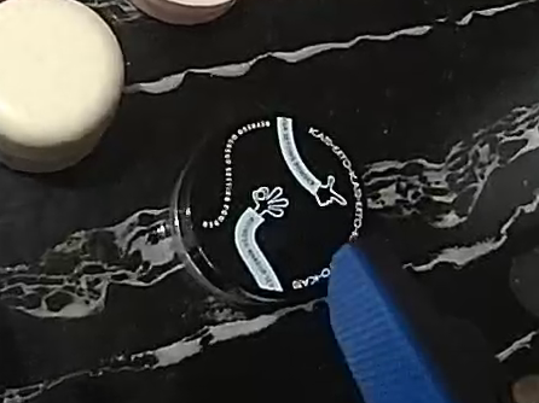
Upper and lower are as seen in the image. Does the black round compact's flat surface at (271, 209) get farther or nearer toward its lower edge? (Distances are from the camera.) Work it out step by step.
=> Normal (right, down, forward): (0.34, -0.19, -0.92)
Result: nearer
